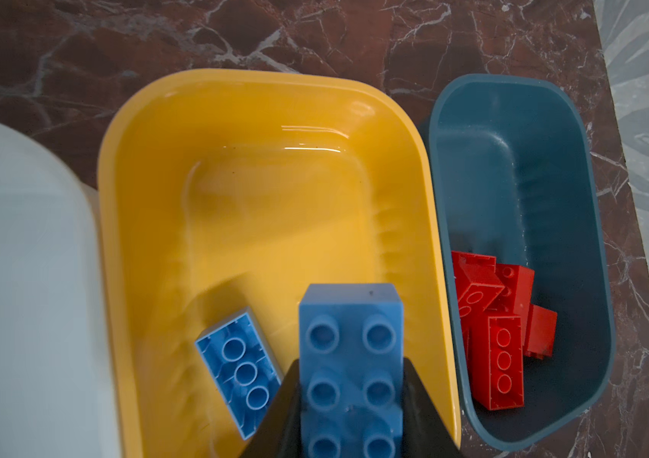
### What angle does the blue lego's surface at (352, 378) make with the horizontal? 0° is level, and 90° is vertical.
23 deg.

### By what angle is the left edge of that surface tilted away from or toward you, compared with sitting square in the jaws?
Away by 2 deg.

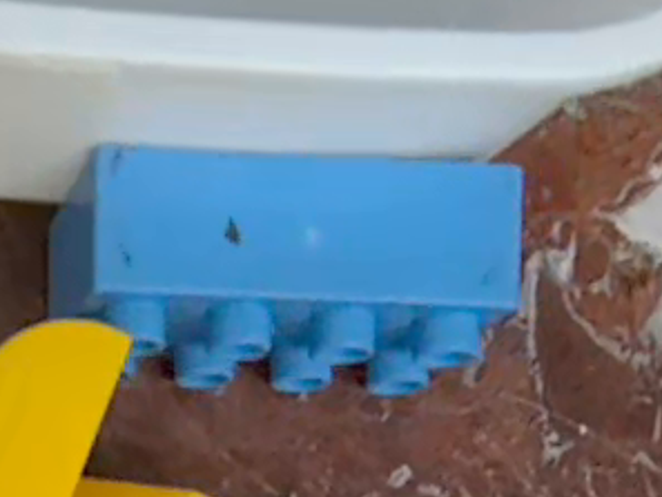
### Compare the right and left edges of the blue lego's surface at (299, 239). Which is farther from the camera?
Right.

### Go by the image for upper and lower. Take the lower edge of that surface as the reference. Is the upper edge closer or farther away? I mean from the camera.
Farther away.

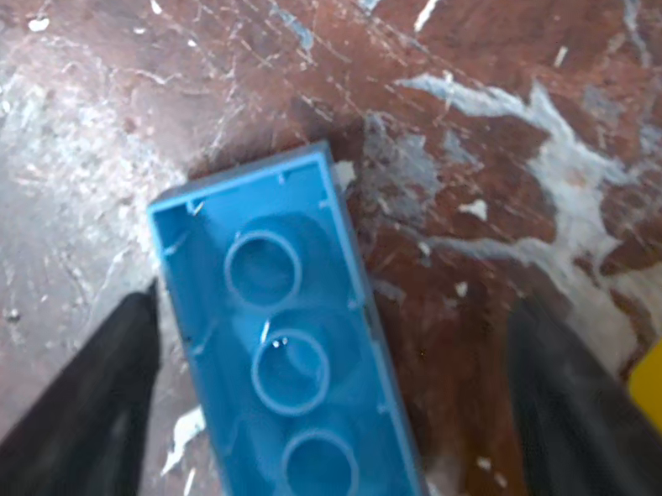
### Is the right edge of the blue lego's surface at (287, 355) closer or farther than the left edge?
Closer.

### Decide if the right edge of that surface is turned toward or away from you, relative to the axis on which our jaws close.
Toward.

